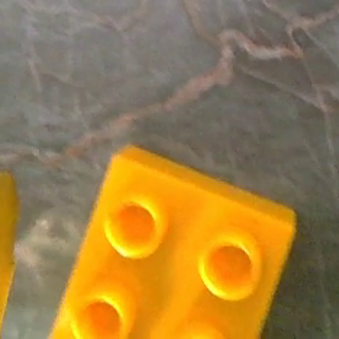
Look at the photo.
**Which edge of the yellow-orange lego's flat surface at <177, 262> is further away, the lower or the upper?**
the lower edge

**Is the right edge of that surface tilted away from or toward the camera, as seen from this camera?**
toward the camera

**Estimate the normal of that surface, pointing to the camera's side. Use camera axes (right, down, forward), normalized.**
(-0.20, 0.12, -0.97)

